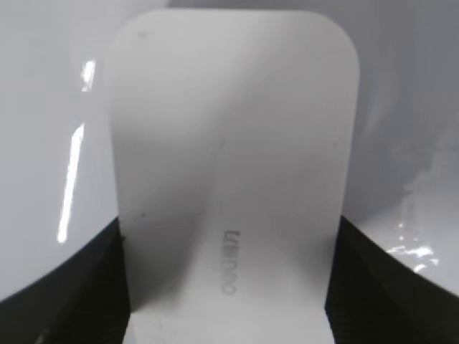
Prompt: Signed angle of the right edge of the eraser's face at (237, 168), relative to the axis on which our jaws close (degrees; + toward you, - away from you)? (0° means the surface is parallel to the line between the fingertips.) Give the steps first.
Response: Normal (right, down, forward): x=0.01, y=0.33, z=-0.94
Line between the fingertips: x=1.00, y=-0.01, z=0.02
Result: 1

